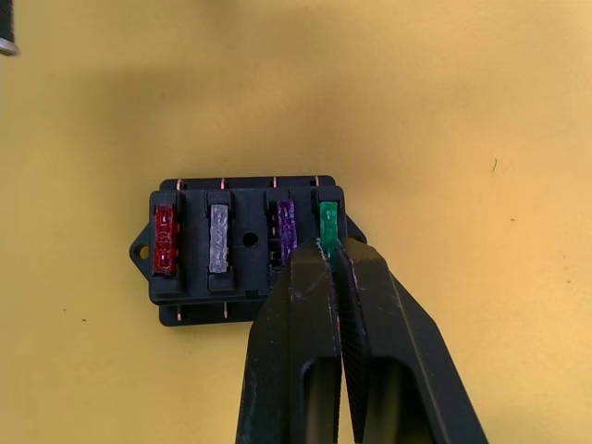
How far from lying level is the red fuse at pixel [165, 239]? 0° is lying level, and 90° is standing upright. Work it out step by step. Ends: upper [166, 203]; lower [164, 275]
Axis, lower to upper (right, down, forward): (-0.05, -0.98, 0.19)
Up: (0.07, -0.16, -0.98)
Result: 2°
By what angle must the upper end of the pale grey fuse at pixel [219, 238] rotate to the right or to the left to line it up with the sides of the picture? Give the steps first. Ends: upper [220, 204]; lower [218, 273]
Result: turn it to the left by 2°
